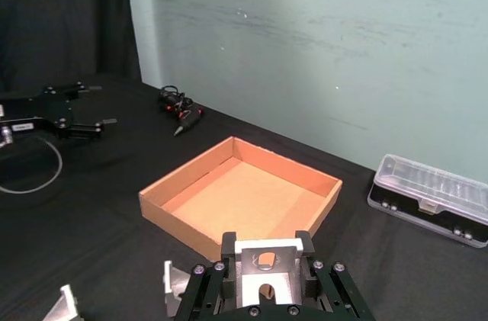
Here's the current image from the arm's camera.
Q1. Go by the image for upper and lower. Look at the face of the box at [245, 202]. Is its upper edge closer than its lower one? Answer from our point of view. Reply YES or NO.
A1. NO

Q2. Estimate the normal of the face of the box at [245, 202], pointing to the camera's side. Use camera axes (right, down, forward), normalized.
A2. x=0.07, y=-0.83, z=-0.56

